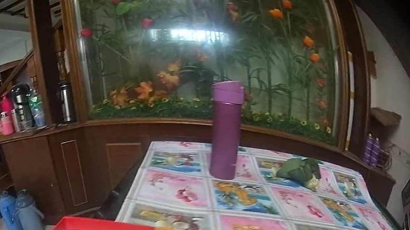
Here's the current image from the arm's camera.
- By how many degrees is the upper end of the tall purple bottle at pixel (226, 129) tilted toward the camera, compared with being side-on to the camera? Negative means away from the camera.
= 11
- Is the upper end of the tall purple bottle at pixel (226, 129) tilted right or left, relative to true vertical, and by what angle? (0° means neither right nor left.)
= 2° left
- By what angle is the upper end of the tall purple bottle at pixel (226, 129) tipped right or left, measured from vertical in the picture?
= 3° right
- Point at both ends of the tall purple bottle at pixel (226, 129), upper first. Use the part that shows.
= (227, 79) and (221, 179)
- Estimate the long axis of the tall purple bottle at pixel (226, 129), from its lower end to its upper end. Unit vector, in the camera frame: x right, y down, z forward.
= x=0.06, y=-0.99, z=-0.13
